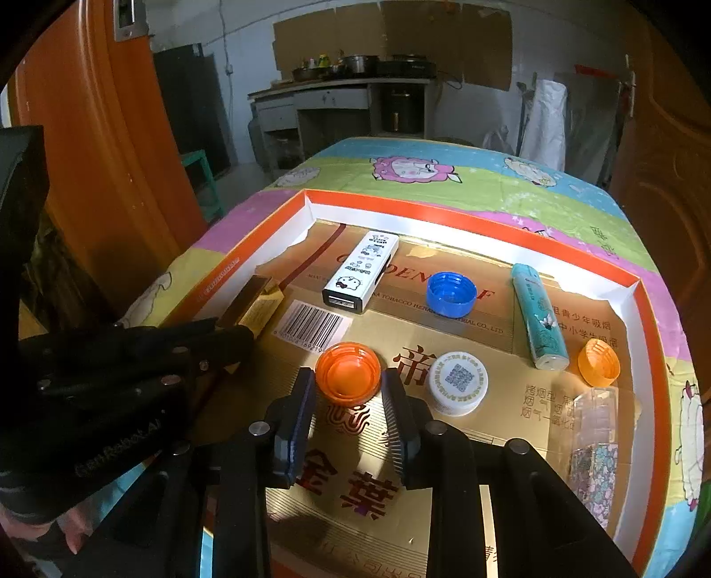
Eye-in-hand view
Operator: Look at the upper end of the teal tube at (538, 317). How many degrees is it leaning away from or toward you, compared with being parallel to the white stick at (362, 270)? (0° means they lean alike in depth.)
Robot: toward me by 6 deg
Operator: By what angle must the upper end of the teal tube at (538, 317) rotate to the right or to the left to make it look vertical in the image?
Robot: turn it to the right by 17 deg
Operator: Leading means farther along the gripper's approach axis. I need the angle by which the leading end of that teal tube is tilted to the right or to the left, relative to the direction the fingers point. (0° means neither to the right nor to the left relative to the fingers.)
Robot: to the right by 15 deg
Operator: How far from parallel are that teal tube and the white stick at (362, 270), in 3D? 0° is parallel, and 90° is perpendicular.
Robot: 11 deg
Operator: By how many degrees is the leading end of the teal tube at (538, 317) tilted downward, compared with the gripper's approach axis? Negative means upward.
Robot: -30
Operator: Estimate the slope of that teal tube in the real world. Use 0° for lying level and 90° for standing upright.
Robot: 3 deg
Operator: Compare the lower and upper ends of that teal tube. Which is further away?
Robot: the upper end
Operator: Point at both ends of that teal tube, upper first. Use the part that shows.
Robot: (518, 262) and (553, 374)
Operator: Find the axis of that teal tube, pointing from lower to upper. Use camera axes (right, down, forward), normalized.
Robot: x=0.21, y=-0.65, z=0.73
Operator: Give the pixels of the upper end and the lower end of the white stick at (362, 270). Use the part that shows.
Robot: (389, 229) and (336, 311)
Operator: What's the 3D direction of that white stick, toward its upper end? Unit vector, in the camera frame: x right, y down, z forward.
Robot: x=0.40, y=-0.62, z=0.68
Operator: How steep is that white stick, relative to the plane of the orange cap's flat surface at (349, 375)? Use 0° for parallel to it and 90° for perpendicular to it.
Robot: 19 deg
